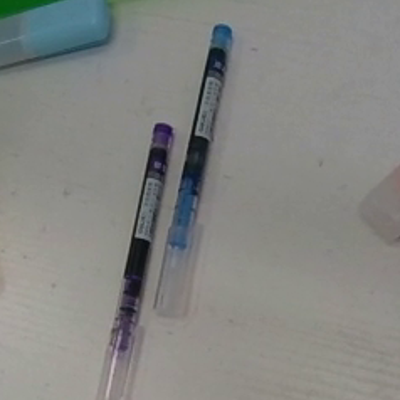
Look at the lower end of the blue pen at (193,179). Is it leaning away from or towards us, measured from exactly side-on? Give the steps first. Ends: lower (165,316); upper (223,25)
Axis, upper to lower (right, down, forward): [-0.19, 0.92, -0.33]
Result: Towards us.
